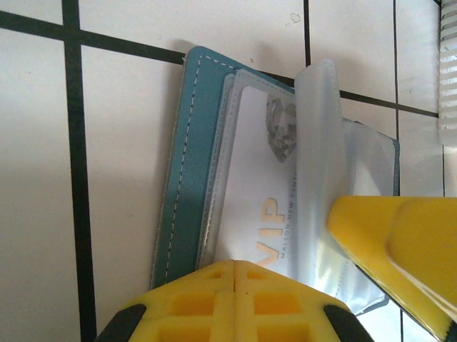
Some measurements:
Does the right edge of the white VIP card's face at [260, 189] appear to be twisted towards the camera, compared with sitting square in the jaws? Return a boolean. false
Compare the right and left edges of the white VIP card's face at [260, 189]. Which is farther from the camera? right
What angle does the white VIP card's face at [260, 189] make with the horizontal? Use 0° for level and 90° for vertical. 4 deg
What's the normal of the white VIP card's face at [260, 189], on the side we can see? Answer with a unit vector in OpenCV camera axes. x=0.56, y=0.04, z=-0.82
